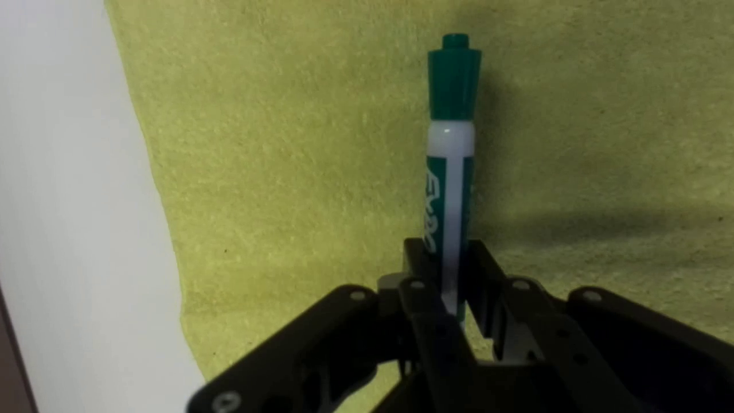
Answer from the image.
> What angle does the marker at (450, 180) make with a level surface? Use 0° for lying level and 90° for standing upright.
3°
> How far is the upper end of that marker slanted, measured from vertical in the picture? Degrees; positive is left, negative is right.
-2
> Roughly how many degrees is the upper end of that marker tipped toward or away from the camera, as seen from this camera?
5° toward
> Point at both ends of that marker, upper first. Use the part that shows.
(454, 33) and (446, 320)
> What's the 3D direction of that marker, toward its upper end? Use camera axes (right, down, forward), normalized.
[0.00, -0.99, -0.14]
